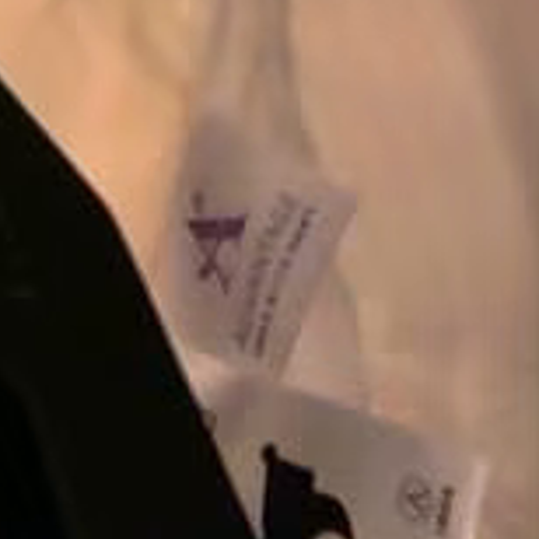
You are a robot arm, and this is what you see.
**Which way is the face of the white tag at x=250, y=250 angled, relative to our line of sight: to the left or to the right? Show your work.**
Normal (right, down, forward): [0.82, 0.02, -0.58]
Result: Right

